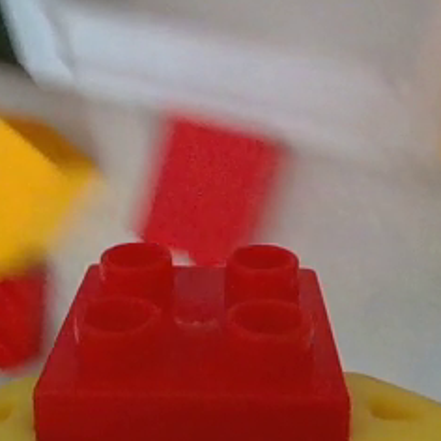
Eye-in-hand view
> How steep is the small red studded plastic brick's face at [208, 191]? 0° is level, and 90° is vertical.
0 degrees
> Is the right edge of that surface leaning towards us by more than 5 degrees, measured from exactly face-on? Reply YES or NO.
YES
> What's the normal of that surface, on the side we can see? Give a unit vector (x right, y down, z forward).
x=-0.25, y=0.05, z=-0.97
